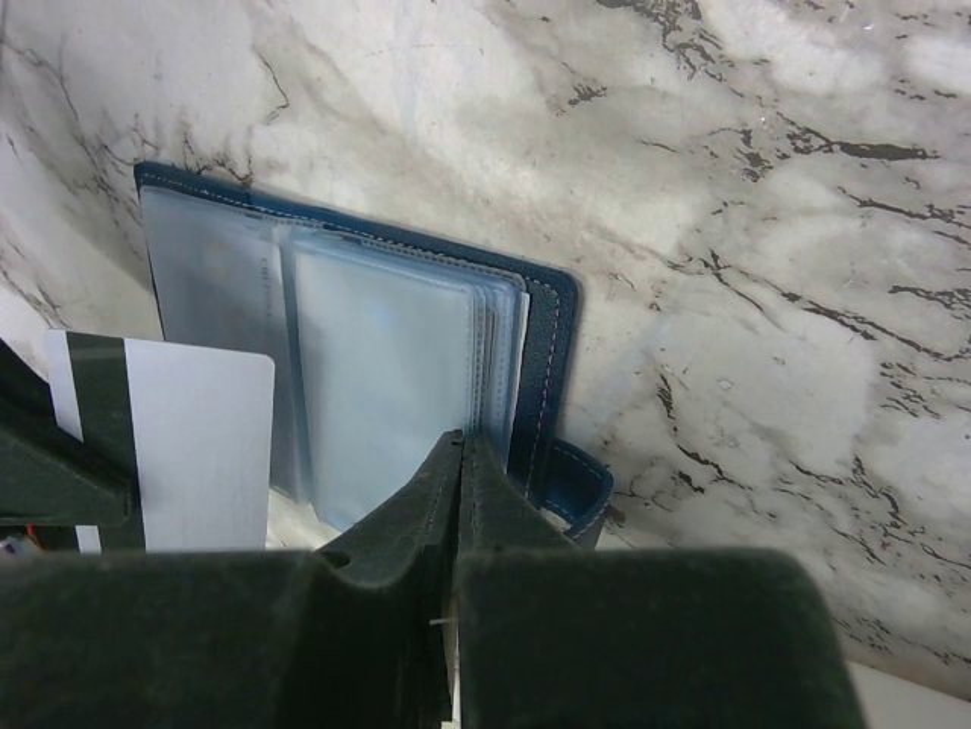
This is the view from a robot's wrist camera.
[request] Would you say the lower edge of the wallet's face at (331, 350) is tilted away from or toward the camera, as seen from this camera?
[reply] away from the camera
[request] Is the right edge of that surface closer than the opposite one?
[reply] yes
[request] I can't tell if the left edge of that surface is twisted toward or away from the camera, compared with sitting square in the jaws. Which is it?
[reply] away from the camera
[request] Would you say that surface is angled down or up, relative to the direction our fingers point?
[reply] up
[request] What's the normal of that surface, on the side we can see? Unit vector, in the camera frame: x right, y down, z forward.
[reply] [-0.52, 0.33, -0.79]
